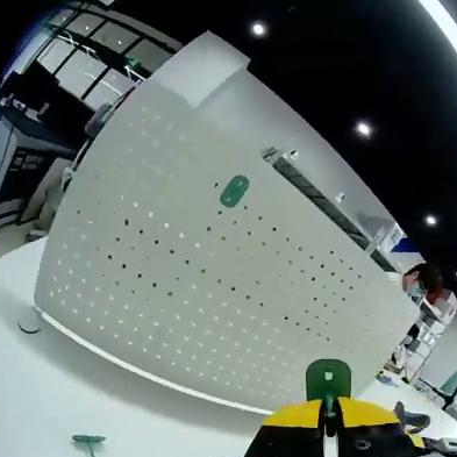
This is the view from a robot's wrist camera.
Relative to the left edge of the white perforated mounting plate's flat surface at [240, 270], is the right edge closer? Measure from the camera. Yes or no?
no
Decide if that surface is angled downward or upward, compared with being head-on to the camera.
downward
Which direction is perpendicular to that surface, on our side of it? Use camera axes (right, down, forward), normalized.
(0.13, 0.12, -0.98)
